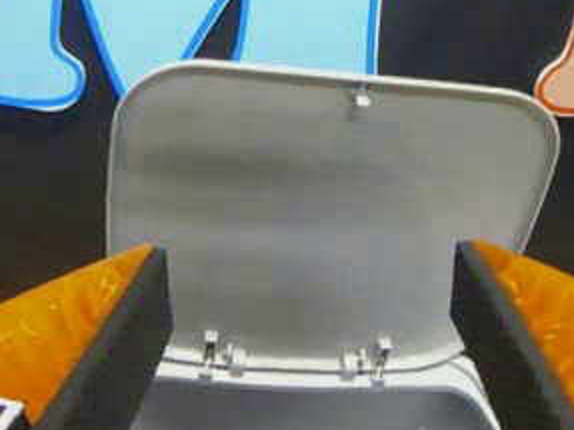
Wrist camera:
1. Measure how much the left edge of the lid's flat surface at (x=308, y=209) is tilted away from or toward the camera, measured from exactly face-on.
Toward by 4°.
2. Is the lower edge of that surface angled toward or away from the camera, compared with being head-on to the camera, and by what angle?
Away by 37°.
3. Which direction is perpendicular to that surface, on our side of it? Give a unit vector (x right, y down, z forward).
[0.03, 0.61, -0.79]
